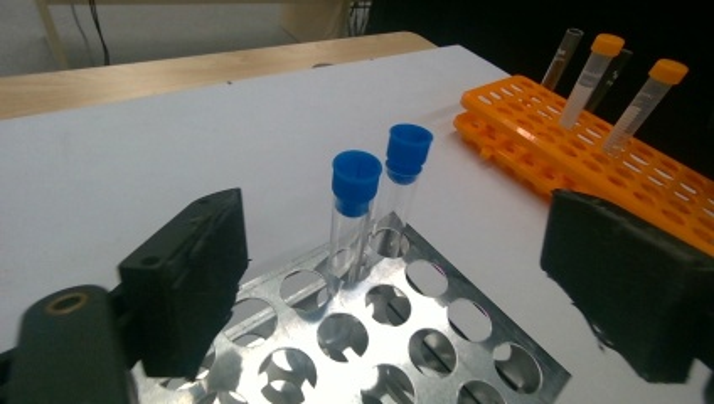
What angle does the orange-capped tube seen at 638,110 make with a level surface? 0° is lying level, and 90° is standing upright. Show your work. Ends: lower 607,154; upper 675,61
Axis, upper to lower (right, down, forward): (-0.10, 0.70, 0.71)
Up: (0.21, -0.69, -0.69)
Result: 84°.
